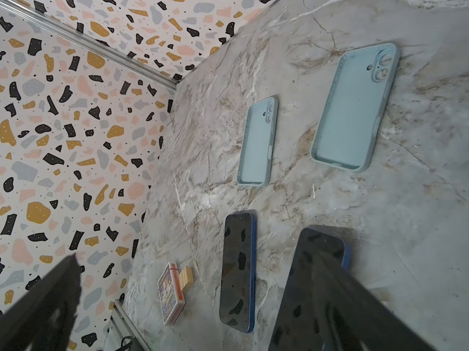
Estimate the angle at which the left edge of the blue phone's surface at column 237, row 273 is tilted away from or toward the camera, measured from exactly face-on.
50° away from the camera

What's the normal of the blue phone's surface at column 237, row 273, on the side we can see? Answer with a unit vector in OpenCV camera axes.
(-0.77, -0.24, -0.59)

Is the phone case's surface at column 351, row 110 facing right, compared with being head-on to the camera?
nope

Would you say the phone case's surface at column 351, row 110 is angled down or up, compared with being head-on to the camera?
up

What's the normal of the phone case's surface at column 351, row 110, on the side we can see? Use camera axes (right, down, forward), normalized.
(-0.78, -0.25, -0.57)

